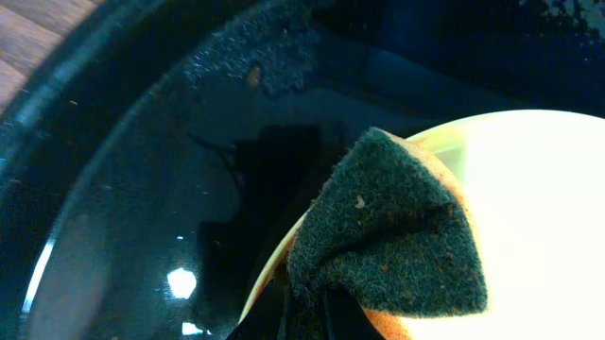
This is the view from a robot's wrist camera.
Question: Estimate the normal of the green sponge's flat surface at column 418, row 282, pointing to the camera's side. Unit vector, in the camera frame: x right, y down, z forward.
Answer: [-0.06, 0.07, -1.00]

